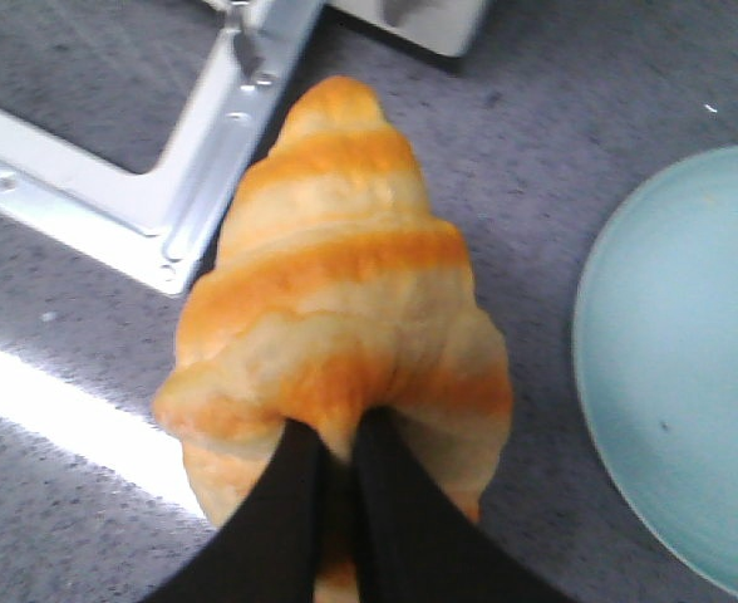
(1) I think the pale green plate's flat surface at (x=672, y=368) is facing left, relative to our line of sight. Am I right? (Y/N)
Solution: N
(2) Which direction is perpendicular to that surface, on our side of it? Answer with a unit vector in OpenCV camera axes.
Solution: (0.12, -0.13, -0.98)
